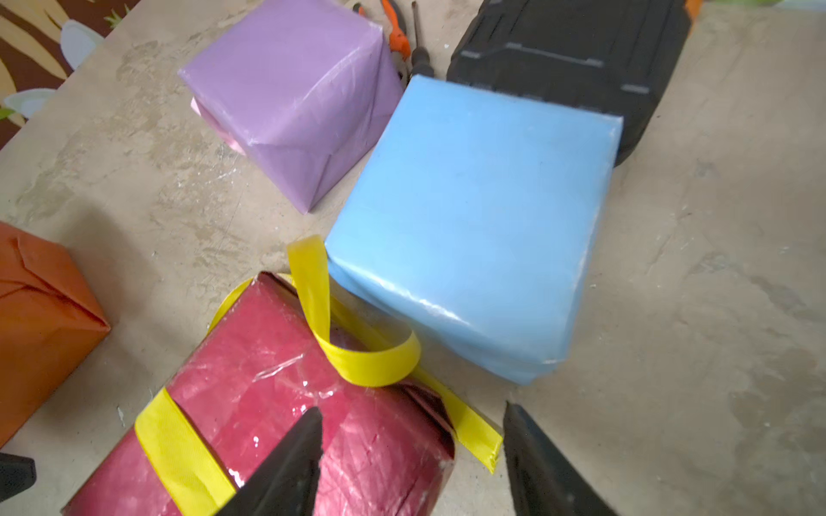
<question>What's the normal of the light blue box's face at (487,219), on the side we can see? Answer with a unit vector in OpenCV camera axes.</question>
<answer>x=-0.16, y=-0.35, z=-0.92</answer>
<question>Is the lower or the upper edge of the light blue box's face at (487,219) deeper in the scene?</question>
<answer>The upper edge.</answer>
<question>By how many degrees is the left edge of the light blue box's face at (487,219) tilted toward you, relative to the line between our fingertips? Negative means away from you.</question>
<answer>-9</answer>
